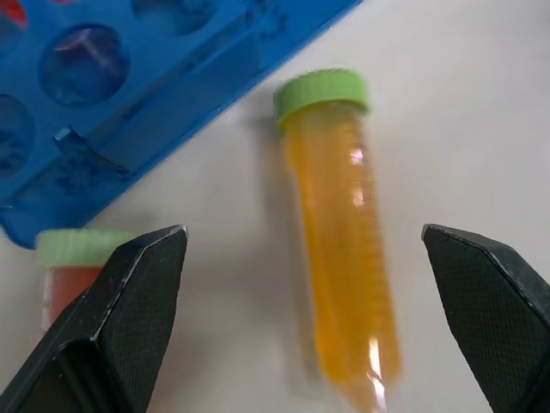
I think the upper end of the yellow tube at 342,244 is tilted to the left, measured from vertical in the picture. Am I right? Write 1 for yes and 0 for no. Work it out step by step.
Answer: Ends: upper 318,94; lower 367,411
Result: 1
